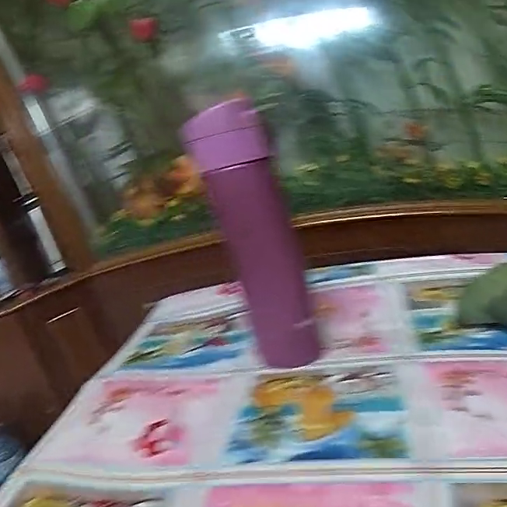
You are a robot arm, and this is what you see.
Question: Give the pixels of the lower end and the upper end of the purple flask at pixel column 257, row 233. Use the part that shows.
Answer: column 296, row 366 and column 205, row 106

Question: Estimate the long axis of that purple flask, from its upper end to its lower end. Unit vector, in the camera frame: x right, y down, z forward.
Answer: (0.28, 0.94, 0.21)

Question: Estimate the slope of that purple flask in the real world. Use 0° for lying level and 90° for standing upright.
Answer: 87°.

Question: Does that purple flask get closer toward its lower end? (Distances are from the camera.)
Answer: No.

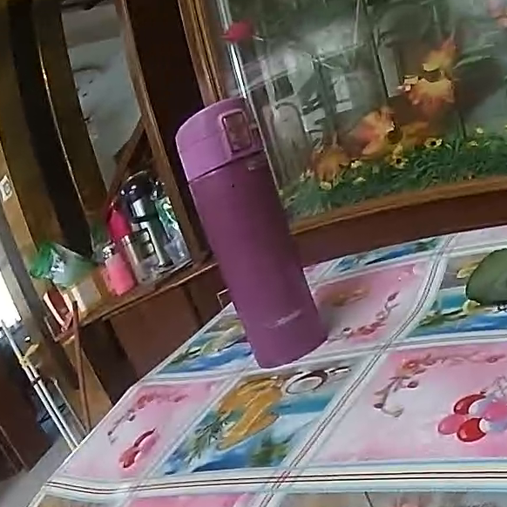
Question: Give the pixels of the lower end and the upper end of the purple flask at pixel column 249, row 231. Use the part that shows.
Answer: column 295, row 360 and column 213, row 104

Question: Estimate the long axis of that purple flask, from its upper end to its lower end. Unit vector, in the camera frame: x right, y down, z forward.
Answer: (0.35, 0.92, 0.16)

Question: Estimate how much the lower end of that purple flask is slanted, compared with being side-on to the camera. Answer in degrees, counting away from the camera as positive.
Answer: 8

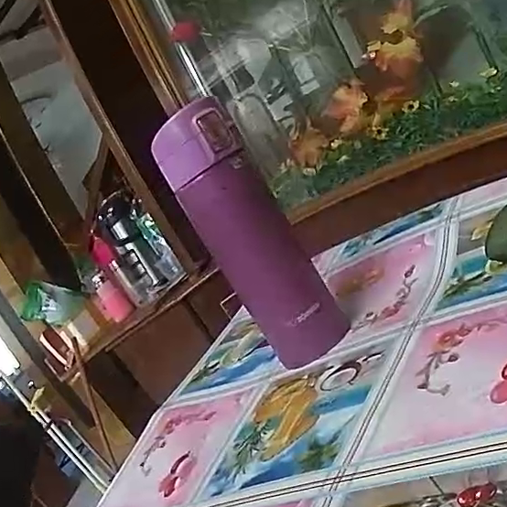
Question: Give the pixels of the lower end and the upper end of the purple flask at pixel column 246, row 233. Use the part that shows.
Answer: column 321, row 355 and column 178, row 111

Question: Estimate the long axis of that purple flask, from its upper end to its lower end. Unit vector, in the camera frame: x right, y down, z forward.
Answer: (0.53, 0.83, 0.17)

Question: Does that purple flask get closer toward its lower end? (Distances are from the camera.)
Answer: No.

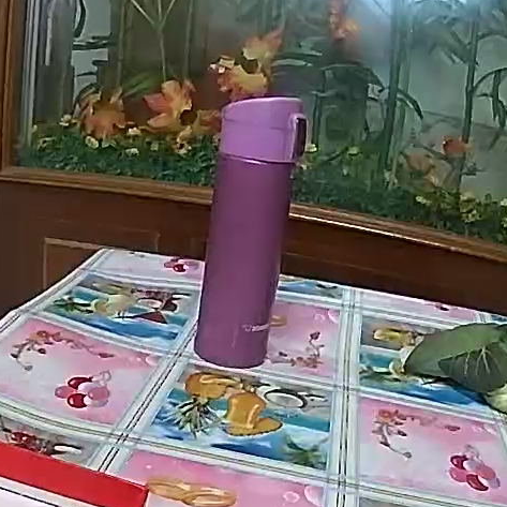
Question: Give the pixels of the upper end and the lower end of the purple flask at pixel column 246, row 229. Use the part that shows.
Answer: column 266, row 94 and column 223, row 366

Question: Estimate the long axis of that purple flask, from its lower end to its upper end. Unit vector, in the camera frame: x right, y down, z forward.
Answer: (0.17, -0.95, -0.25)

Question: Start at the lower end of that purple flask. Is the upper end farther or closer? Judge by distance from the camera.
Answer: Closer.

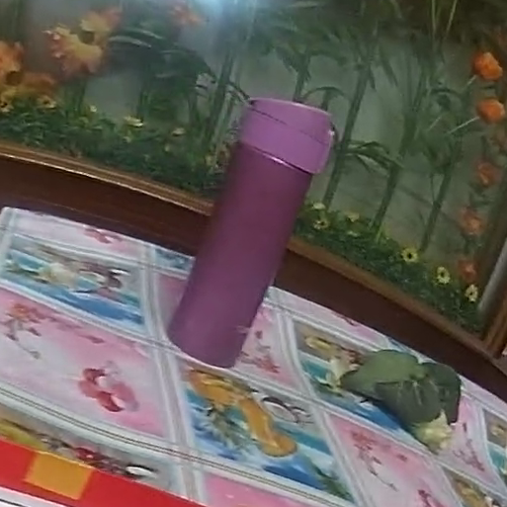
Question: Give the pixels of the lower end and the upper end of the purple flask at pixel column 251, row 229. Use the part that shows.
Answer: column 196, row 359 and column 297, row 98

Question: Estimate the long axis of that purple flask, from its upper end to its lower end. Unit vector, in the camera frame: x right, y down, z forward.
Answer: (-0.41, 0.89, 0.19)

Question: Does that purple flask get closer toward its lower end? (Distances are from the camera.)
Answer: No.

